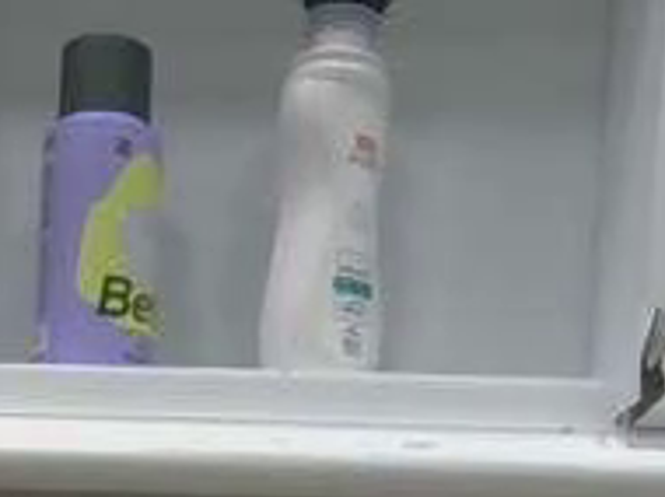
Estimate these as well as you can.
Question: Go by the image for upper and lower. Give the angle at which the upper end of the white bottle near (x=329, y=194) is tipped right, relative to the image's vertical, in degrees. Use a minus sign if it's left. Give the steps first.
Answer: Ends: upper (x=333, y=0); lower (x=324, y=369)
Result: 1

